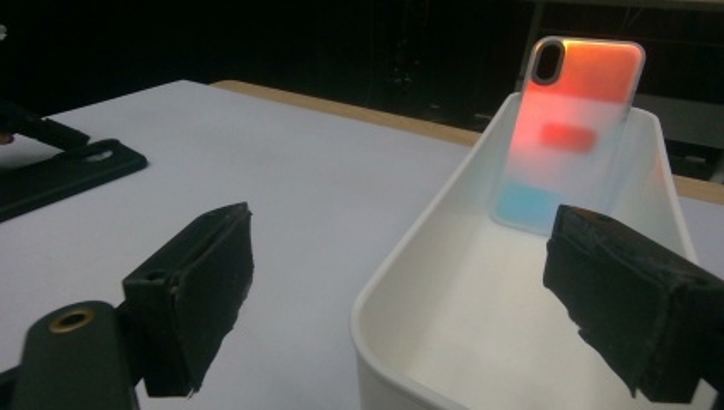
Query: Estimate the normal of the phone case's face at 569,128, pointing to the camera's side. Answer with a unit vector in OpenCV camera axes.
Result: (-0.30, 0.19, -0.94)
